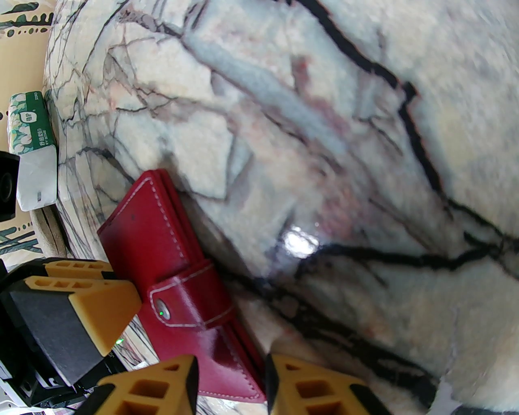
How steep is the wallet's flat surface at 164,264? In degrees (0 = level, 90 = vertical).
2 deg
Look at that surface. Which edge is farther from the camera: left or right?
left
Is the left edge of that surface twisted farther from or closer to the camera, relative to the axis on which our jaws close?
farther
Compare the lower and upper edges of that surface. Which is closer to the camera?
upper
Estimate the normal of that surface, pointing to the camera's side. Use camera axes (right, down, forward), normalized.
(-0.57, 0.22, -0.79)
